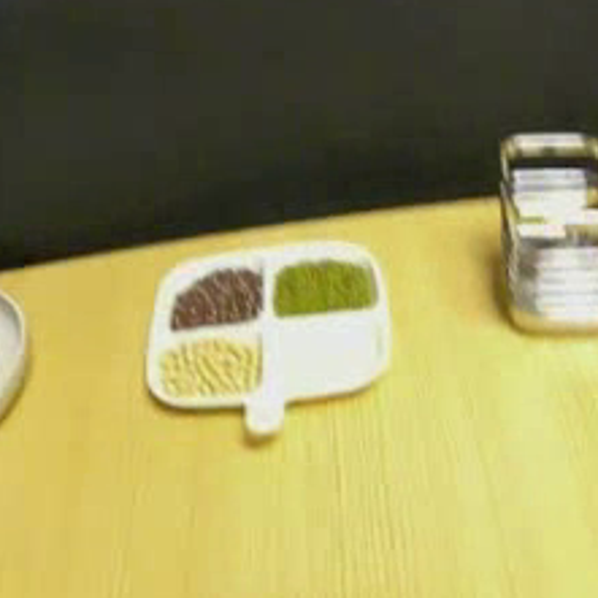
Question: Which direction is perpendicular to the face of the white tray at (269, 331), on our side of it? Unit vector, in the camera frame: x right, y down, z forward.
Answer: [-0.13, -0.76, -0.63]

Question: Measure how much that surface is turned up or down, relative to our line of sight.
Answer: 48 deg up.

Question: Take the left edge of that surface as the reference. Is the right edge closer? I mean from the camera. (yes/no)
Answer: Yes.

